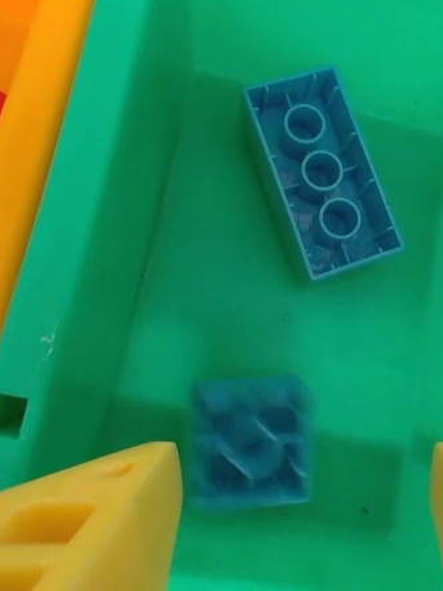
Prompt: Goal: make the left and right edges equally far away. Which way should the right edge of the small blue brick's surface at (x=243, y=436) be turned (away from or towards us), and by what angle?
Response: turn it 3 degrees towards us

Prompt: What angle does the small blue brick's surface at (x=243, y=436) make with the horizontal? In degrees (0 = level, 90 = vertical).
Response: 4 degrees

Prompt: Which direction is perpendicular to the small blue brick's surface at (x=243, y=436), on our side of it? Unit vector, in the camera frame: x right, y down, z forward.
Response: [0.00, -0.16, -0.99]

